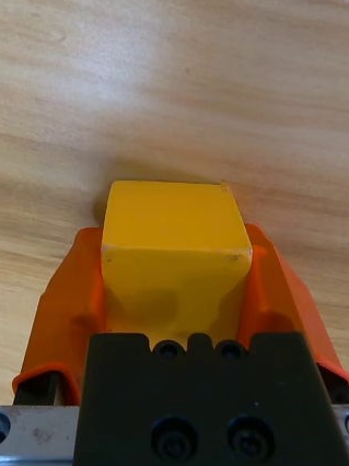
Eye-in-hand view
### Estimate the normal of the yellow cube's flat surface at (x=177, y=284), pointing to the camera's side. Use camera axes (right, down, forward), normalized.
[0.05, 0.54, -0.84]

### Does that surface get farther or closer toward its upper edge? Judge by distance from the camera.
Closer.

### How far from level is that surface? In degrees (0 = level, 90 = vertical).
3°.

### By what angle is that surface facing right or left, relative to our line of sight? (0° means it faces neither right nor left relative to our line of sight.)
Right by 4°.

